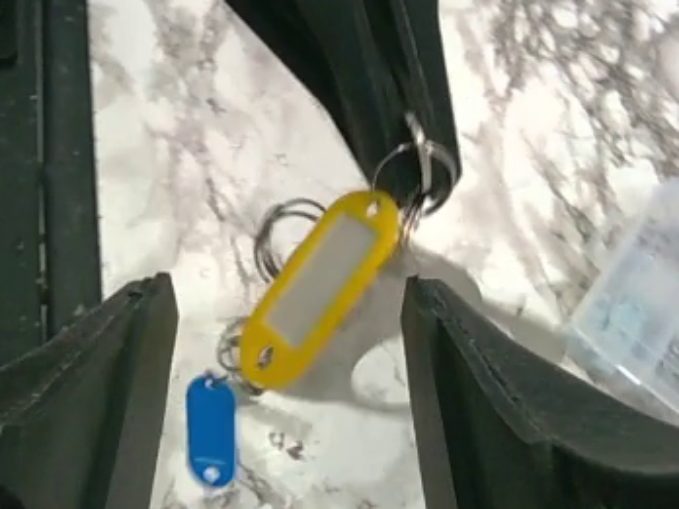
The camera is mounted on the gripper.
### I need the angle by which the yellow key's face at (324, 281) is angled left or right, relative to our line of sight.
Left by 35°.

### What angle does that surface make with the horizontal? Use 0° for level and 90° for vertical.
43°.

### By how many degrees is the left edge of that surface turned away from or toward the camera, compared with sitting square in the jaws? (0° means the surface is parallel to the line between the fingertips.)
Away by 32°.

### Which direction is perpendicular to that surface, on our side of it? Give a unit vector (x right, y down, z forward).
[-0.52, -0.38, -0.77]

